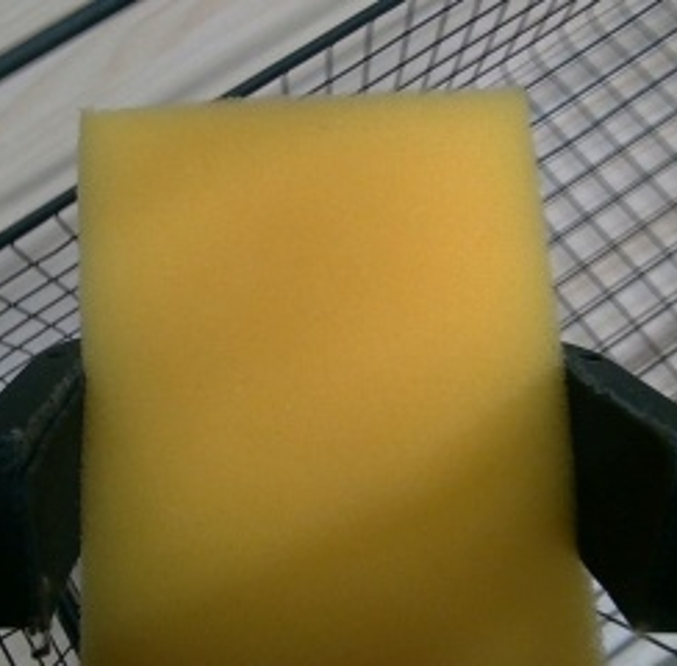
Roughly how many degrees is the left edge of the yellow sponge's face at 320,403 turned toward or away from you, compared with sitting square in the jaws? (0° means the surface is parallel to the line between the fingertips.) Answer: 0 deg.
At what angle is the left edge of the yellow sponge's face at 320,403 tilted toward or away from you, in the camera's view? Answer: Toward by 5 deg.
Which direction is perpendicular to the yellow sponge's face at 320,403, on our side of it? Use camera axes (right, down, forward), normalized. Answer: [0.12, -0.12, -0.98]
